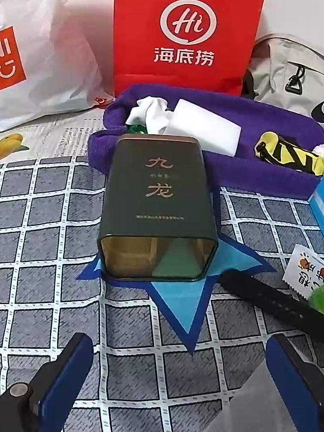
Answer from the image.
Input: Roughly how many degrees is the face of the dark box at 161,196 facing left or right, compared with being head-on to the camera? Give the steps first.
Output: Normal (right, down, forward): [0.08, -0.65, -0.76]
Result: 6° right
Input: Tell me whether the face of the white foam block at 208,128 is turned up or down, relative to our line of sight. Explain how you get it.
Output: Normal (right, down, forward): [0.24, -0.32, -0.92]
Result: up
